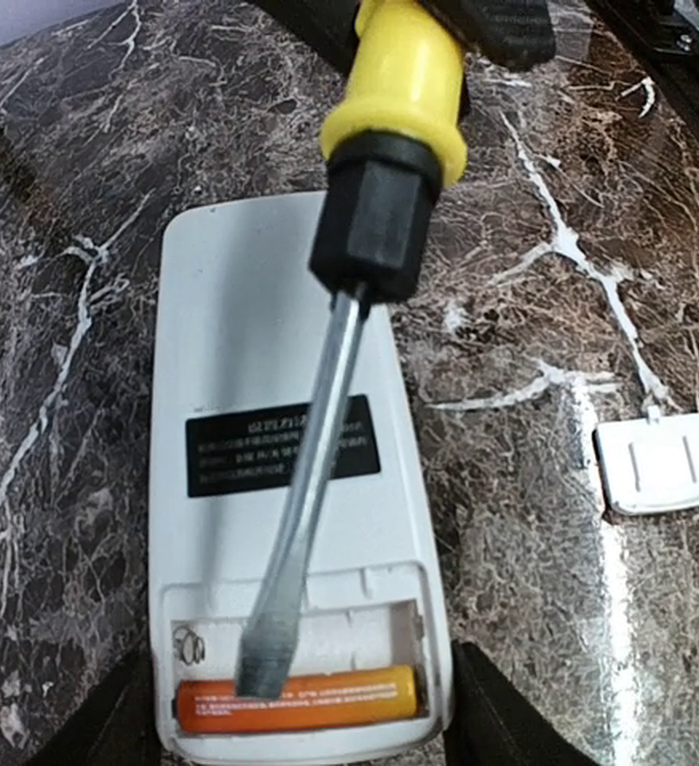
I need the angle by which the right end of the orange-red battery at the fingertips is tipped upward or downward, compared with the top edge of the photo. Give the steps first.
Ends: right [416, 686]; left [176, 715]
Result: up by 7°
